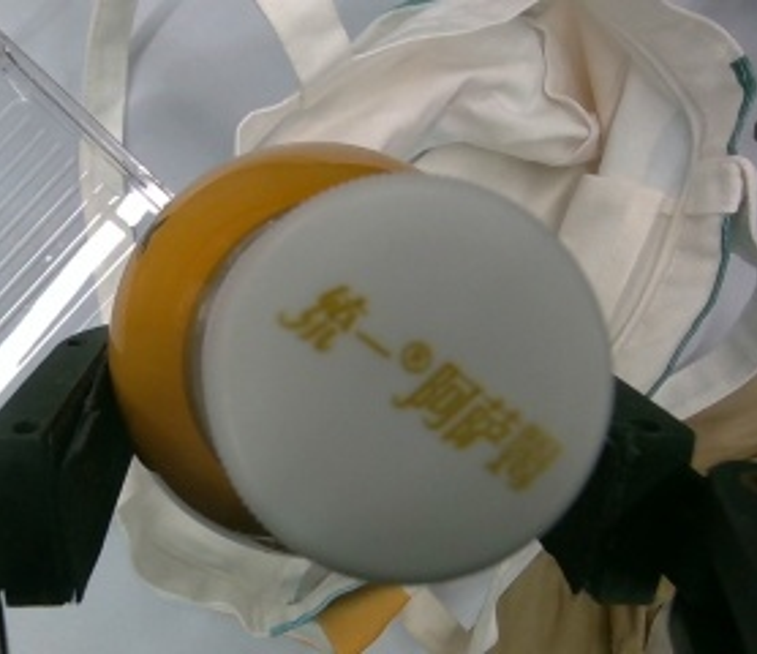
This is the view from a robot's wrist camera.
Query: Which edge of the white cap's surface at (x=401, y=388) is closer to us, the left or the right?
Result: The left edge.
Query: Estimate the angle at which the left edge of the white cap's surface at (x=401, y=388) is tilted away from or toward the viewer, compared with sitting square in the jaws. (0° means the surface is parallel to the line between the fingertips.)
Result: Toward the viewer by 3 degrees.
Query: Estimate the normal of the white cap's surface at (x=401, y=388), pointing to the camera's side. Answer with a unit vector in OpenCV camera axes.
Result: [0.27, 0.00, -0.96]
